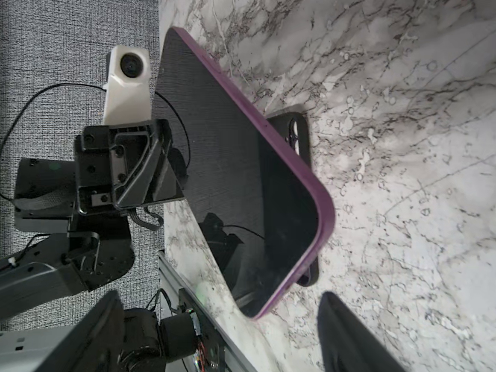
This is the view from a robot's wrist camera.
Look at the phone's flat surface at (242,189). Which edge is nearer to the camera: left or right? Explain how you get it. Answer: Normal (right, down, forward): x=-0.81, y=0.14, z=-0.56
Result: the right edge
